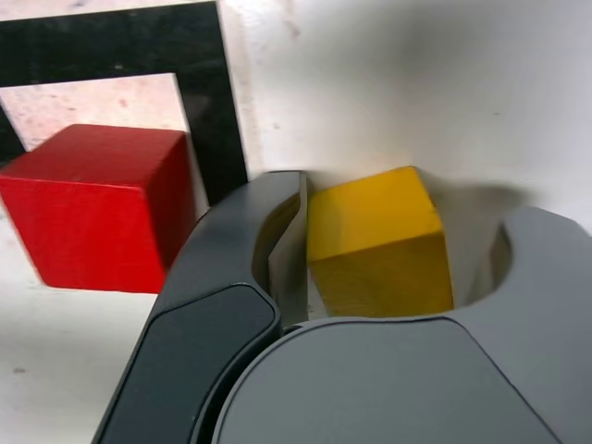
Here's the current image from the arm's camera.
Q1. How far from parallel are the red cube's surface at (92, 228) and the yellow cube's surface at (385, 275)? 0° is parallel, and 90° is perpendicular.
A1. 5°

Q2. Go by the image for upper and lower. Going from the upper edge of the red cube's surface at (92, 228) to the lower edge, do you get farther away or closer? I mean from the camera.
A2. farther away

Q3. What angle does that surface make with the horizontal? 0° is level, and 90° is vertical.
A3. 2°

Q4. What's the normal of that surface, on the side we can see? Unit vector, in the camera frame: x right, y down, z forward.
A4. x=-0.02, y=0.55, z=-0.84

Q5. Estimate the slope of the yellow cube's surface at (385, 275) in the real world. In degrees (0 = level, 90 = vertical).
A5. 6°

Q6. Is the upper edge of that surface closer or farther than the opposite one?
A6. closer

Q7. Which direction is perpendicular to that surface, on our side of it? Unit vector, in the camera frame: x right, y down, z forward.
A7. x=-0.04, y=0.48, z=-0.88

